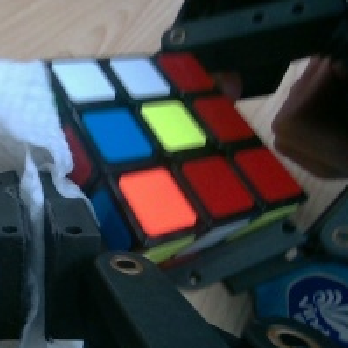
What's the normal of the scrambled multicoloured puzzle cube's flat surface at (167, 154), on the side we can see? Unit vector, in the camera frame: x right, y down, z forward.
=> [0.54, -0.55, -0.64]
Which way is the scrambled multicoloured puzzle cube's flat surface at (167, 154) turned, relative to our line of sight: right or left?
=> right
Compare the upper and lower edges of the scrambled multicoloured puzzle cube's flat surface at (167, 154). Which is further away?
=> the upper edge
